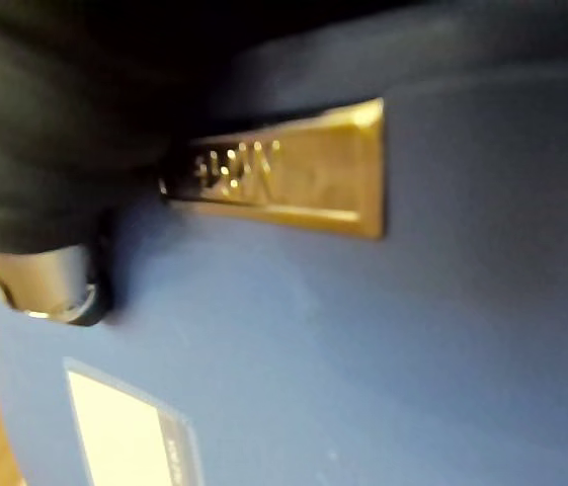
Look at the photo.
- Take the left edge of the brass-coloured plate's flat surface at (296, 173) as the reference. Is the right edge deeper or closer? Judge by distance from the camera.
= closer
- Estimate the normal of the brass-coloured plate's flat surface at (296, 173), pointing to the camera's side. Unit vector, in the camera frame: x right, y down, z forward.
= [-0.48, 0.21, -0.85]
